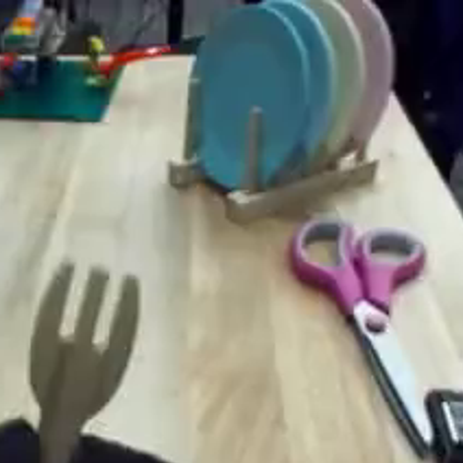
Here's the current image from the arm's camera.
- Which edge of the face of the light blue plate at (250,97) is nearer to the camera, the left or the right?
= the right edge
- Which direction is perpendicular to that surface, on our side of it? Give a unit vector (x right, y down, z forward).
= (-0.69, 0.12, -0.71)
